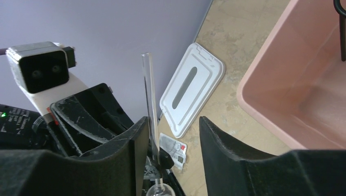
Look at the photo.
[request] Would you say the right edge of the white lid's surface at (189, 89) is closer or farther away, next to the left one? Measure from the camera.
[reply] Closer
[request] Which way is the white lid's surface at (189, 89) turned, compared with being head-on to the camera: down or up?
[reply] Up
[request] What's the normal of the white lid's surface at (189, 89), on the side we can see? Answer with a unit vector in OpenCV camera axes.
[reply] (-0.82, -0.19, -0.55)
